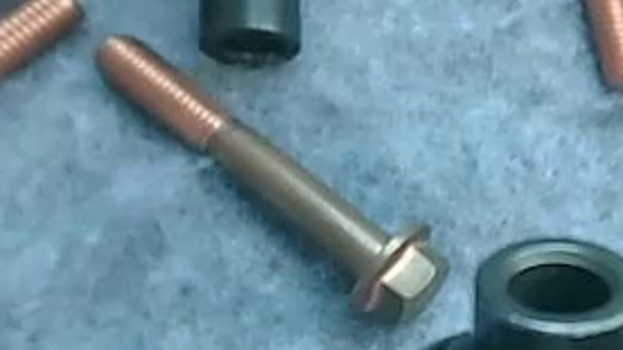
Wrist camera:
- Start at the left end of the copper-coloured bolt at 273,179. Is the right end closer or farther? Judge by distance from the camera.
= Closer.
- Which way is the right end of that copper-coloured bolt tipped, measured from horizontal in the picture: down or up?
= Down.
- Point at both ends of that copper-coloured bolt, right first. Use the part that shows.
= 429,300 and 100,45
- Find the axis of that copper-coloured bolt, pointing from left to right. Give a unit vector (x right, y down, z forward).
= x=0.73, y=0.59, z=-0.35
